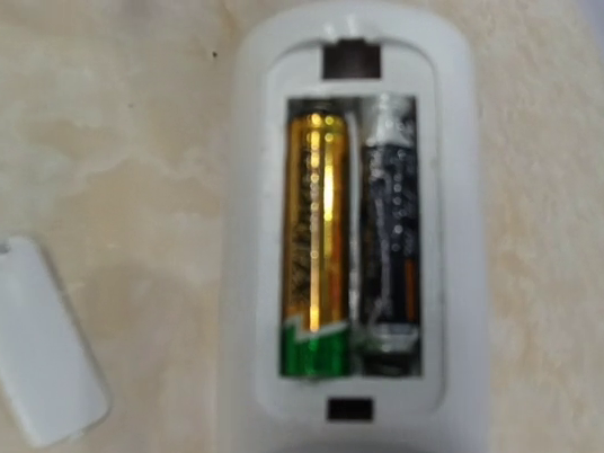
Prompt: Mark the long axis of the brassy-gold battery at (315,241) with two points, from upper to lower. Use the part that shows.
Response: (317,104) and (314,378)

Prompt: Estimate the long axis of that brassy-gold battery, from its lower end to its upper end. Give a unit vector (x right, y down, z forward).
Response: (0.02, -0.96, 0.28)

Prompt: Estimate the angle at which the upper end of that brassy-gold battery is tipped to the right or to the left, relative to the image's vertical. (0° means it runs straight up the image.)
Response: To the right by 1 degree.

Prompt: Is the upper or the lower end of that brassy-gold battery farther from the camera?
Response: The upper end.

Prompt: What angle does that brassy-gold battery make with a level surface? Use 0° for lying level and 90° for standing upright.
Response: 8 degrees.

